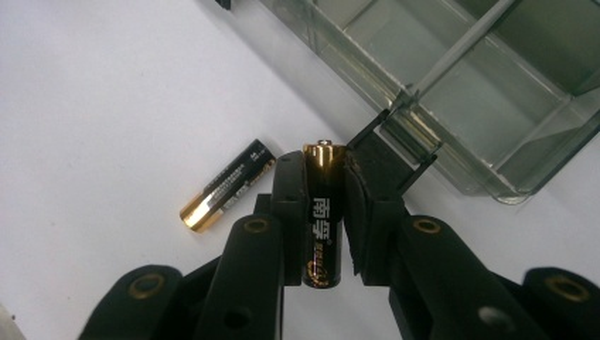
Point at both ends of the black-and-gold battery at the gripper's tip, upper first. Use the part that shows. 326,140 and 323,288
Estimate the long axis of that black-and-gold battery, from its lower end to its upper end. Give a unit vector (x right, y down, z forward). x=0.01, y=-0.99, z=-0.12
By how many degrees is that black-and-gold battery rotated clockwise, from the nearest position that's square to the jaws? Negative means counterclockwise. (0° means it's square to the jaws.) 0
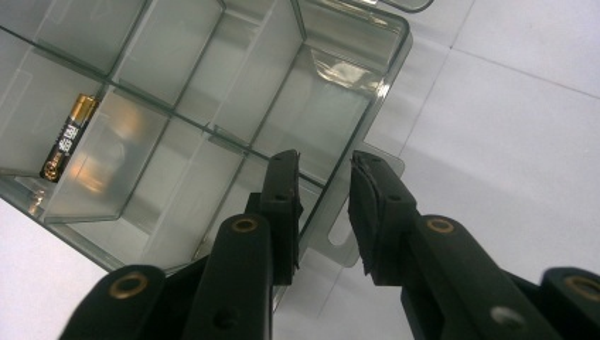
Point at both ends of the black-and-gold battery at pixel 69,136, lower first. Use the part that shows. 47,179 and 90,96
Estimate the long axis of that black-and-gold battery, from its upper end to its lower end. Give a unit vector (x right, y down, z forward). x=-0.42, y=0.90, z=-0.06
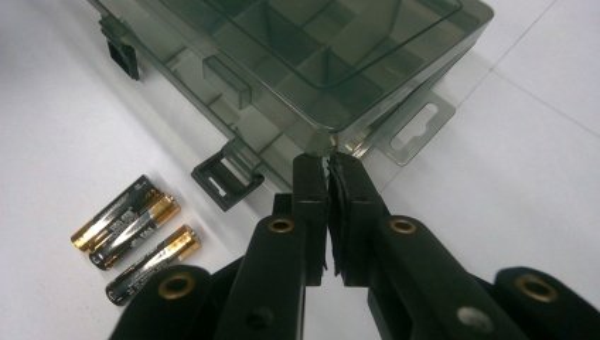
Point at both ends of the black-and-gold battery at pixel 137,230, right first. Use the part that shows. 174,200 and 94,264
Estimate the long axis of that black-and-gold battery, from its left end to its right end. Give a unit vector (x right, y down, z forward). x=0.75, y=-0.63, z=0.18
